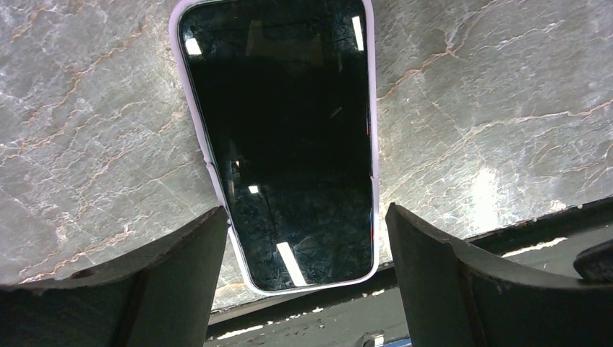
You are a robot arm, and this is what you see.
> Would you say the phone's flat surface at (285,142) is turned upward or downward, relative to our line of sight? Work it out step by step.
Normal (right, down, forward): [0.10, 0.46, -0.88]
Result: down
